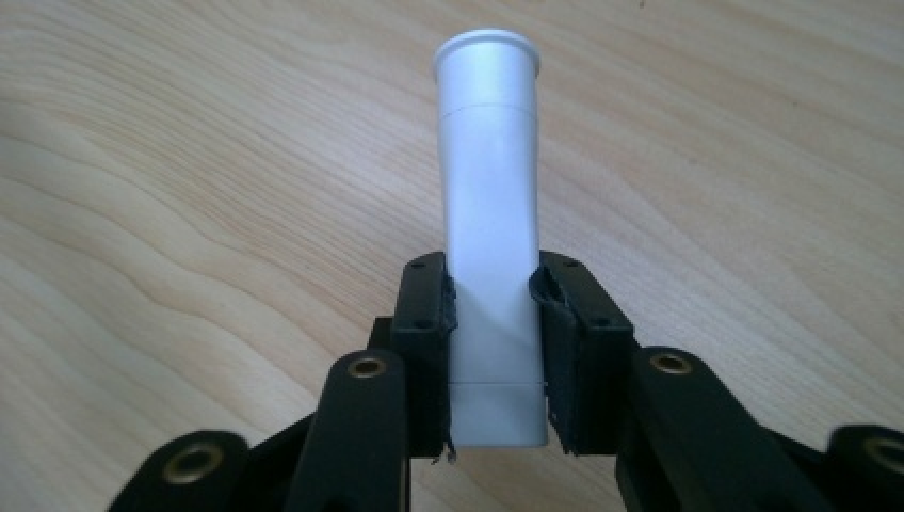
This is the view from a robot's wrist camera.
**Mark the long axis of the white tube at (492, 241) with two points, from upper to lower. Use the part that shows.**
(486, 30) and (497, 447)

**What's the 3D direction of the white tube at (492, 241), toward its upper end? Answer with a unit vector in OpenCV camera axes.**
[-0.01, -0.99, 0.13]

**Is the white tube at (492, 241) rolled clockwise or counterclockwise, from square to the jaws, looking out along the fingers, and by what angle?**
1° counterclockwise.

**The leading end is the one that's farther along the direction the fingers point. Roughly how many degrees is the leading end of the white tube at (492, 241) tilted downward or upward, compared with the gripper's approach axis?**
65° upward.

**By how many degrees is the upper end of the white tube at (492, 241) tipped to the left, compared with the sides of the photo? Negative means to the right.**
1

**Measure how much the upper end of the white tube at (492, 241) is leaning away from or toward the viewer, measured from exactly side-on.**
11° away from the viewer.

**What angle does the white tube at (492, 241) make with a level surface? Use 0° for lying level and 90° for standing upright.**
14°.

